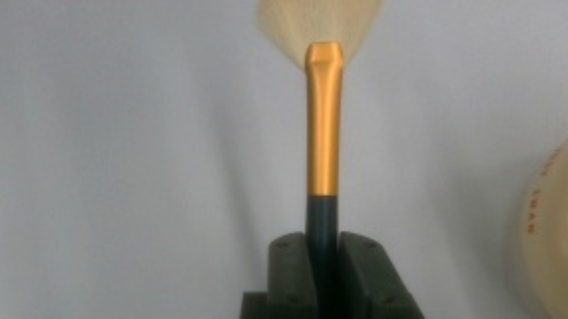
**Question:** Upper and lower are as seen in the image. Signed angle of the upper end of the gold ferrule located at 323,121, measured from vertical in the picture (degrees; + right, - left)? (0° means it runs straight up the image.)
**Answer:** 0

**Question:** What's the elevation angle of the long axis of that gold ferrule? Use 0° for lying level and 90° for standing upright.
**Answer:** 19°

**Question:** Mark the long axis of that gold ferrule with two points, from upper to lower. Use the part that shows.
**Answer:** 323,42 and 323,194

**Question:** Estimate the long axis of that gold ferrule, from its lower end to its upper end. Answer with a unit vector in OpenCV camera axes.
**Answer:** [-0.01, -1.00, 0.07]

